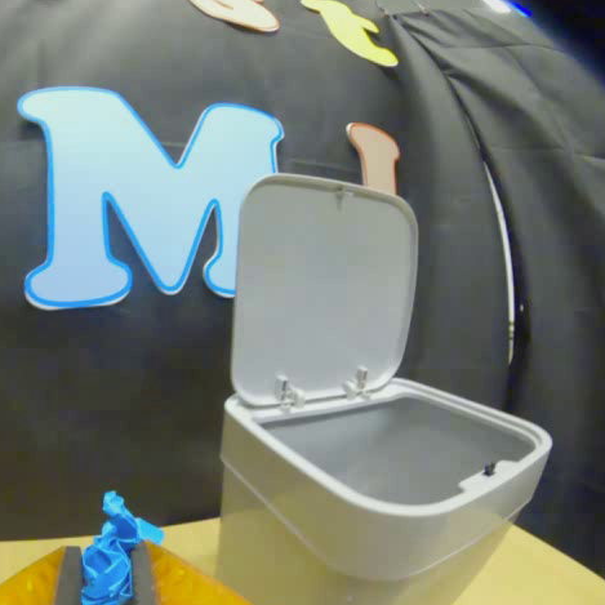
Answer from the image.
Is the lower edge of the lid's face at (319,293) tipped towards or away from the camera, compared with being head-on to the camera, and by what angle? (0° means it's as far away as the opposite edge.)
Away by 9°
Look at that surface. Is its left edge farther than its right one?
No
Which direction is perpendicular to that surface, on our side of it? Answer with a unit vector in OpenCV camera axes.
[0.60, 0.15, -0.79]
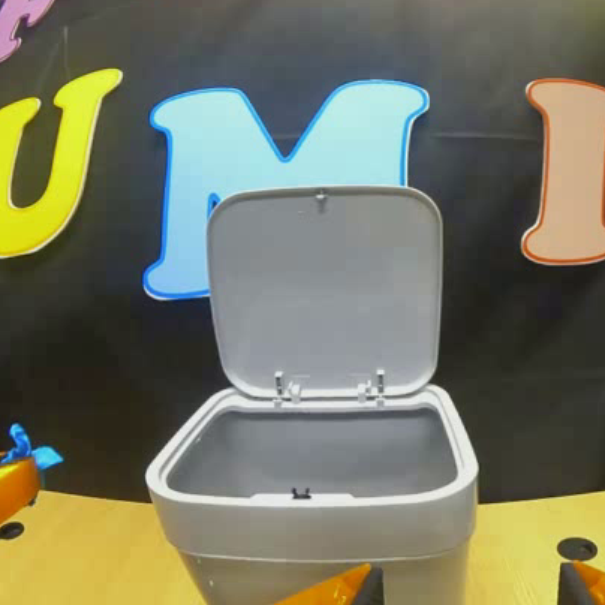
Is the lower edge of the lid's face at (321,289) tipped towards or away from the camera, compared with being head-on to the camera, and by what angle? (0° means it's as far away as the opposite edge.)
Away by 14°
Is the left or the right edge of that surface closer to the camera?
Right
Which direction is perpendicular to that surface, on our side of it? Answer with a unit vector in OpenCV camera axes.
[-0.17, 0.28, -0.95]
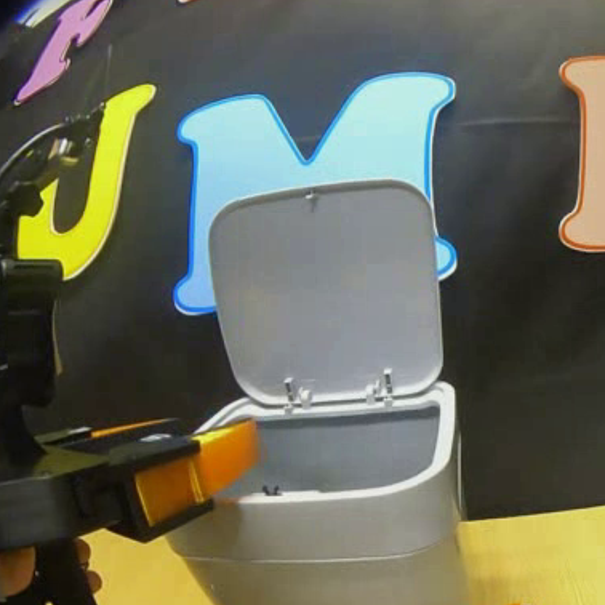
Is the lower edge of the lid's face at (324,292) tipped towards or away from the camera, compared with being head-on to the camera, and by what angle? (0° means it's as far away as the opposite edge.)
Away by 14°
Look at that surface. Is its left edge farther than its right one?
Yes
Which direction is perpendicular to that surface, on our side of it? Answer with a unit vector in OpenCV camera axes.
[-0.32, 0.26, -0.91]
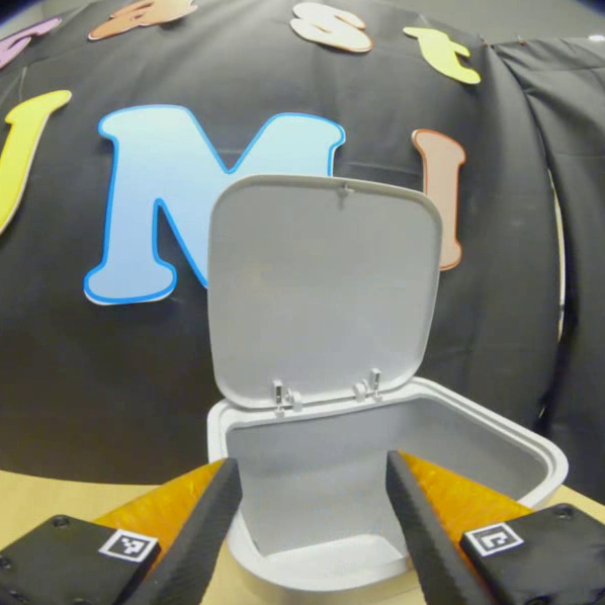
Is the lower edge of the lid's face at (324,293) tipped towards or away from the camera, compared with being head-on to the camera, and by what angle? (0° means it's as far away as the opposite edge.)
Away by 14°
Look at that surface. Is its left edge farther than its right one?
No
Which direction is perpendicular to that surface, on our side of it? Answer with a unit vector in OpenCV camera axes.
[0.34, 0.25, -0.91]
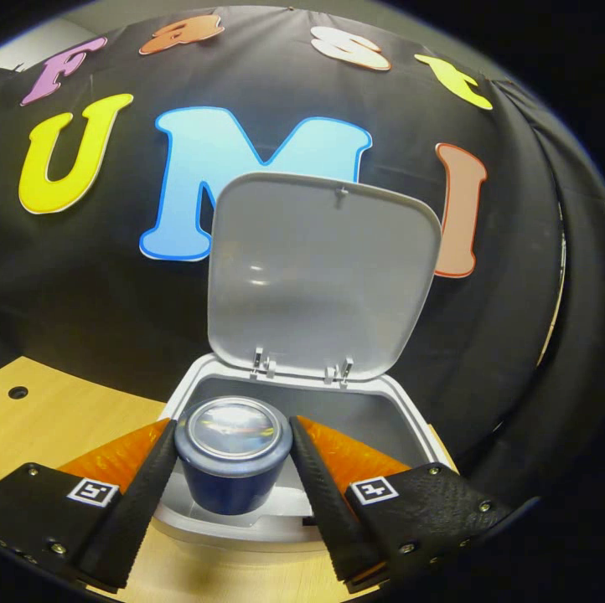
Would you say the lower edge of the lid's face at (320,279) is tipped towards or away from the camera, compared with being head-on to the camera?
Away
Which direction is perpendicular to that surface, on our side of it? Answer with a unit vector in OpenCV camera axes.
[0.04, 0.42, -0.91]
